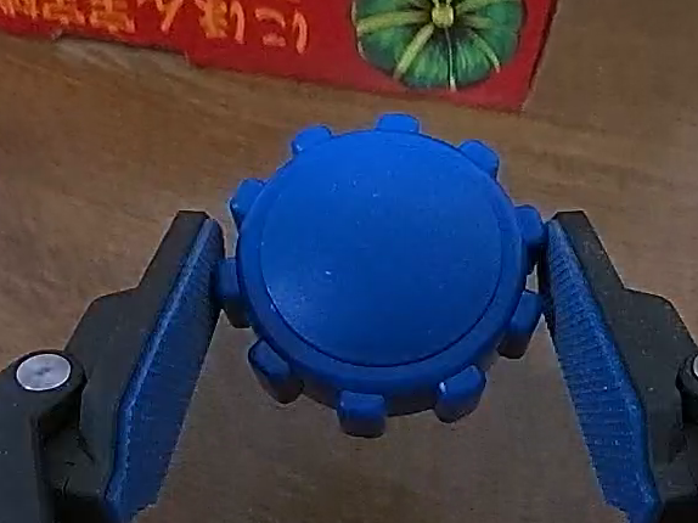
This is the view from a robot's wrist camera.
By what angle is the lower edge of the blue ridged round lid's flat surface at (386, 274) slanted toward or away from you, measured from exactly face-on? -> 19° toward me
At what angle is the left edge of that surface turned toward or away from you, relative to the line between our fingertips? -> 0°
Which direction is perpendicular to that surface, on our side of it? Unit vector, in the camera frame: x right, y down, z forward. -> [-0.03, -0.34, -0.94]
